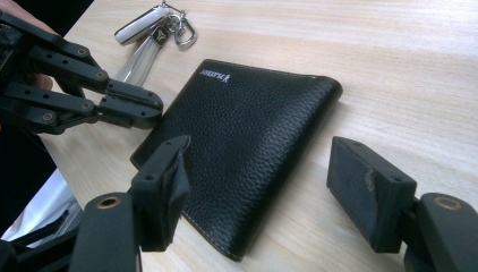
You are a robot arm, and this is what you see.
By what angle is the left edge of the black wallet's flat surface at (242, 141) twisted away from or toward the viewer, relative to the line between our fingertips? 30° away from the viewer.
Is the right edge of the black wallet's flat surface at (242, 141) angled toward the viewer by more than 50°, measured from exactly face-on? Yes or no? No.
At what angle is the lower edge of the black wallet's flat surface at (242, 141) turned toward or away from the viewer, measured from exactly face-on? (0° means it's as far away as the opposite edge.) 26° toward the viewer.
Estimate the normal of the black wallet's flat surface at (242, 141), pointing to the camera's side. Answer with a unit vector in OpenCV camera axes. x=-0.48, y=-0.40, z=-0.78
